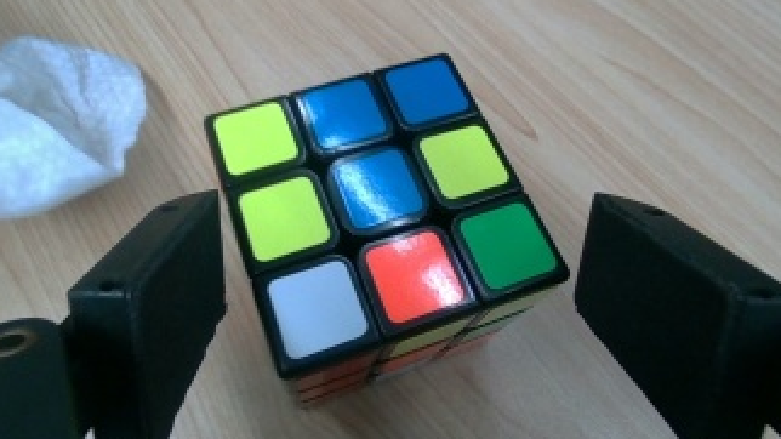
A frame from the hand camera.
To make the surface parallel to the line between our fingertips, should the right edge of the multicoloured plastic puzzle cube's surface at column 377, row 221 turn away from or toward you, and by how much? turn it toward me by 1°
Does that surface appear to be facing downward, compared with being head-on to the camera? no
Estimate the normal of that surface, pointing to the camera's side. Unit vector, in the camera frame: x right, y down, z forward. x=0.09, y=-0.37, z=-0.93
